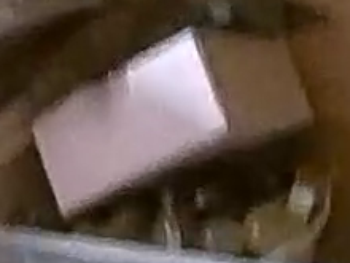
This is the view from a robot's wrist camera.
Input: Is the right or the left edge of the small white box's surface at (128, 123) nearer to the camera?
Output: right
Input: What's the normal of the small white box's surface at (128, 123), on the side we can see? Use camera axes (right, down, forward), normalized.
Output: (-0.48, 0.13, -0.87)
